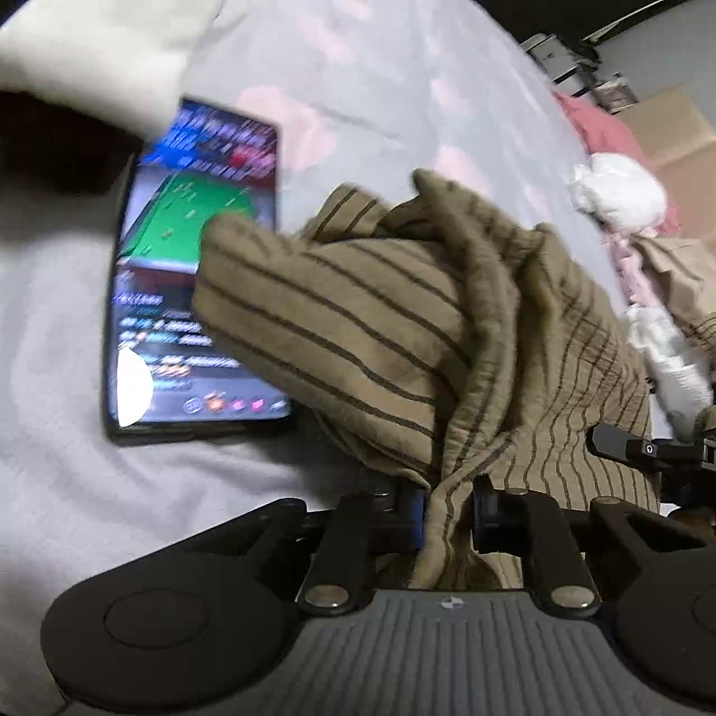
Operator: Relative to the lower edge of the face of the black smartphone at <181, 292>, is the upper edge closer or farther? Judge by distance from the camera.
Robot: farther
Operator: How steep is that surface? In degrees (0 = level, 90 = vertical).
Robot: 1 deg
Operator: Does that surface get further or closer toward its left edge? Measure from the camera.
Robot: closer
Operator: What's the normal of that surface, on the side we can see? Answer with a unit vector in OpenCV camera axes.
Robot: (0.57, -0.34, -0.75)
